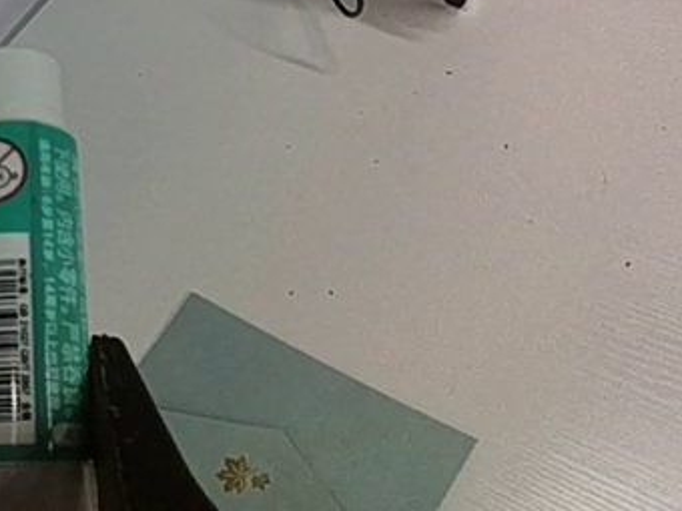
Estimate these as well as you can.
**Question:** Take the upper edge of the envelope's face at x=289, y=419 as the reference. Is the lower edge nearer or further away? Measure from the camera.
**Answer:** Nearer

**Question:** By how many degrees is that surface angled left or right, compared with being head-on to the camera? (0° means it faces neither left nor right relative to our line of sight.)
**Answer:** 7° left

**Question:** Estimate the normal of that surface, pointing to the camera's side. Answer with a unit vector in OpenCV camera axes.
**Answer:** (-0.08, -0.39, -0.92)

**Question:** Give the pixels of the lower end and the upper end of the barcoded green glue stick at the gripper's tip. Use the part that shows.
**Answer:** x=21, y=461 and x=12, y=48

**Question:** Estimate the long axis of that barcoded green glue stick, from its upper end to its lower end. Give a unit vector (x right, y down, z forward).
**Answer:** (0.22, 0.95, -0.22)

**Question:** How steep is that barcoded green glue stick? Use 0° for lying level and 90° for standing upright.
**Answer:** 11°

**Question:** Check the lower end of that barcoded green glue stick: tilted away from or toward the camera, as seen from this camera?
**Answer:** Toward

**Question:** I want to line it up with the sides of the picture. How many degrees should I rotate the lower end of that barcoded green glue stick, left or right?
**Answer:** Turn it 1° left

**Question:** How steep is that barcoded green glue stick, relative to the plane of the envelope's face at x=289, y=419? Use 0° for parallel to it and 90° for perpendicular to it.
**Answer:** 11°

